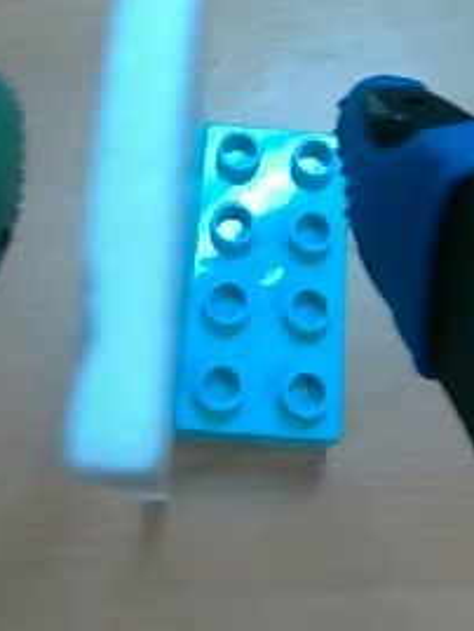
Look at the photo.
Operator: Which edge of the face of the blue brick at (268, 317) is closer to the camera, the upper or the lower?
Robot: The lower edge
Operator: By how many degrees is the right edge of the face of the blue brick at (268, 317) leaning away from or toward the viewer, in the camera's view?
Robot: 6 degrees away from the viewer
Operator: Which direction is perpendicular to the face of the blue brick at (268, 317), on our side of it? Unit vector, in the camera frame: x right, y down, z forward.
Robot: x=0.07, y=-0.18, z=-0.98
